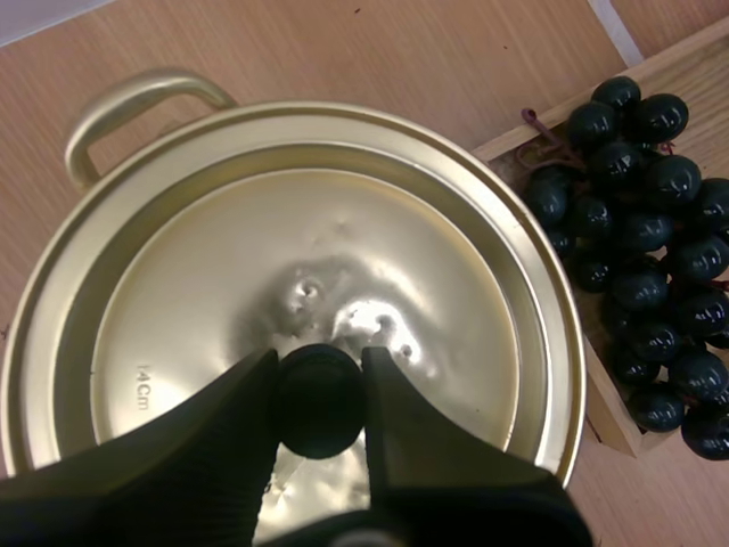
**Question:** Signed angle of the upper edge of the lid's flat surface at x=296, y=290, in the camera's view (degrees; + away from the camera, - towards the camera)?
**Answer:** 0

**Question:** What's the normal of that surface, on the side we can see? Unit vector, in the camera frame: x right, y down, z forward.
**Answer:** [0.11, -0.04, -0.99]

